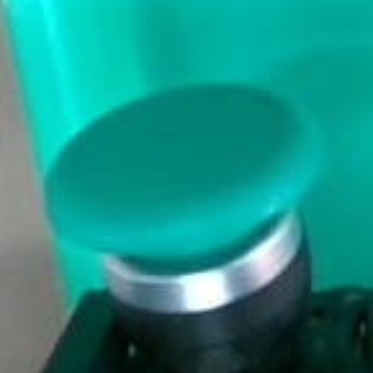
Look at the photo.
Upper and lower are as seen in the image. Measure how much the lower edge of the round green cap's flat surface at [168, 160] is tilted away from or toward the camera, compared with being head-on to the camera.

57° toward.

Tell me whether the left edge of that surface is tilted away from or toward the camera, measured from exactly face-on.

Away.

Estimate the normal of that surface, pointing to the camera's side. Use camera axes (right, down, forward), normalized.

(-0.19, -0.81, -0.56)

